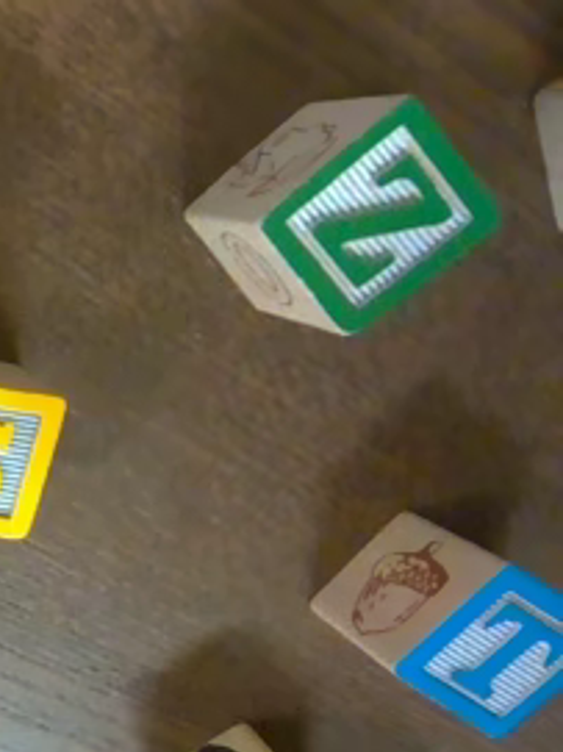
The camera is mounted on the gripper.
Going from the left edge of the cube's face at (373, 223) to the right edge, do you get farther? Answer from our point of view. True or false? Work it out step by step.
Normal (right, down, forward): [0.45, 0.23, -0.86]
Result: True.
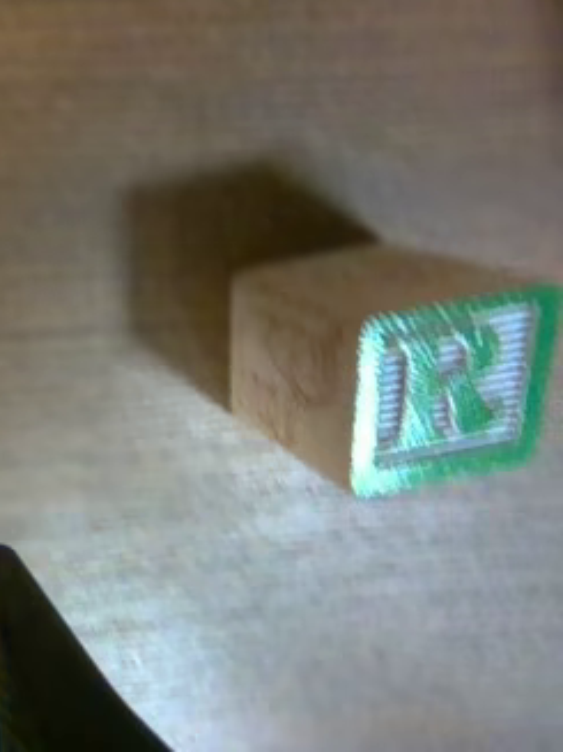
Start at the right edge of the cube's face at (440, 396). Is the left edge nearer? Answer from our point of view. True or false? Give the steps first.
Normal (right, down, forward): [0.56, 0.31, -0.77]
Result: True.
